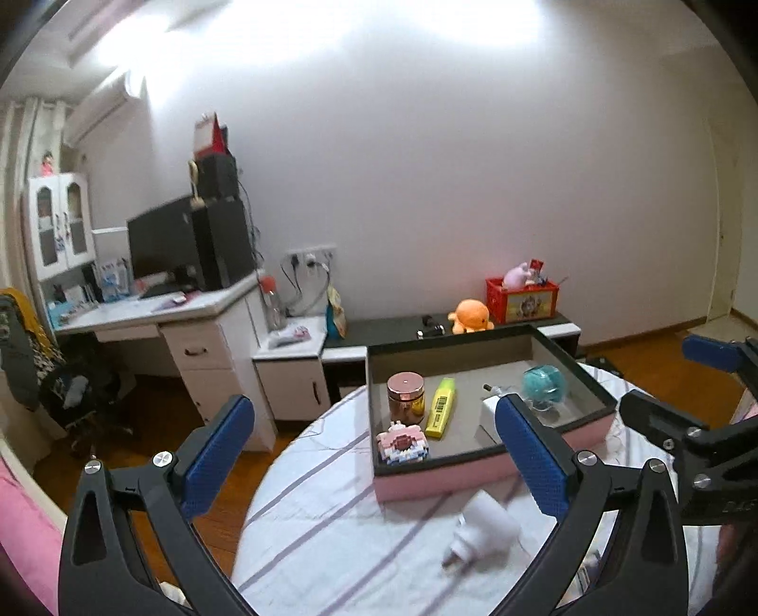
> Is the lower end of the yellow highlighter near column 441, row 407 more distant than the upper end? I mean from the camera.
no
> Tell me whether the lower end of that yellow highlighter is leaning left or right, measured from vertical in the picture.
left
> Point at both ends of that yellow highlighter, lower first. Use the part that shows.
column 433, row 437 and column 448, row 377
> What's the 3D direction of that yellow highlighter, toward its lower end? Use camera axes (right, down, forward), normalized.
(-0.34, 0.45, -0.83)
